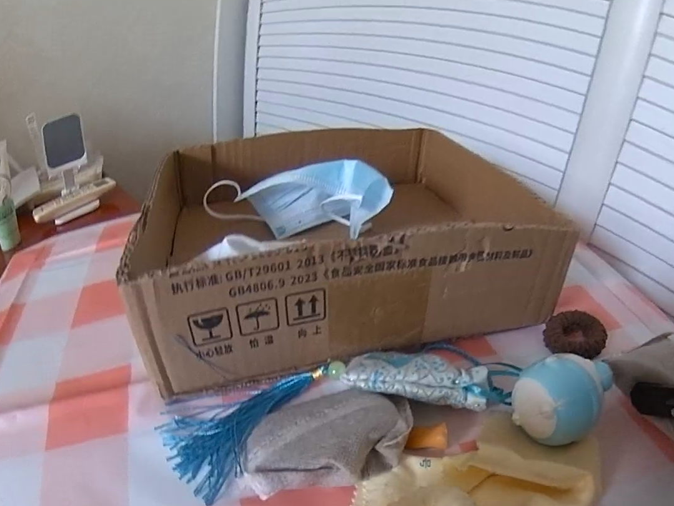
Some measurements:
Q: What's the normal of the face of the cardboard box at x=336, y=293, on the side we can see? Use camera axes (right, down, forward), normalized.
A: (0.25, 0.47, -0.84)
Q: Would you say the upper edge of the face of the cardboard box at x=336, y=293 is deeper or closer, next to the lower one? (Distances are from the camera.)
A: closer
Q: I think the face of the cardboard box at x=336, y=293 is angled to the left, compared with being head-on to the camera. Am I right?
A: nope
